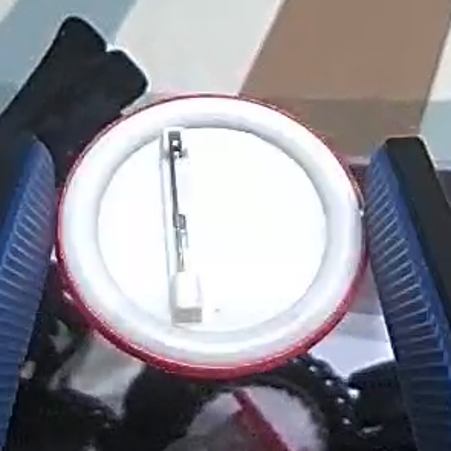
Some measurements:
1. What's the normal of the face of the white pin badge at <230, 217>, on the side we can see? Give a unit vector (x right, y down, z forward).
(0.01, -0.40, -0.92)
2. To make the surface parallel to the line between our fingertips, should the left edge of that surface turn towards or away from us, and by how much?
0°.
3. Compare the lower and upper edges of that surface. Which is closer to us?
Lower.
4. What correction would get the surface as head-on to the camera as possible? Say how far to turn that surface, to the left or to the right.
Turn it 1° left.
